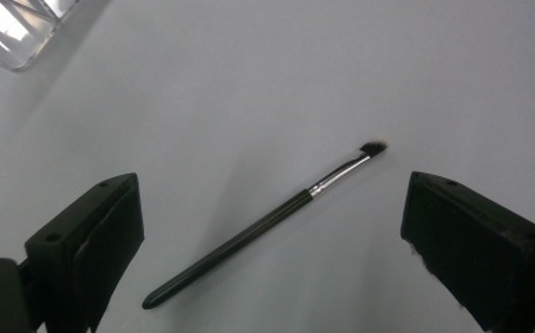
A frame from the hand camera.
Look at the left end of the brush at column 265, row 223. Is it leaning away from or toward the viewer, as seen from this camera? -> toward
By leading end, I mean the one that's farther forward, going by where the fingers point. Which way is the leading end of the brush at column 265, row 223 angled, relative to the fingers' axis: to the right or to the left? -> right
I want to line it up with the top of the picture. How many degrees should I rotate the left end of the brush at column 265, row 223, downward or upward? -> turn it 34 degrees up
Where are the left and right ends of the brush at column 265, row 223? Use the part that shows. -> column 143, row 306 and column 384, row 142
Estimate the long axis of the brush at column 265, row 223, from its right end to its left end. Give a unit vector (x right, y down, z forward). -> [-0.82, 0.53, -0.23]
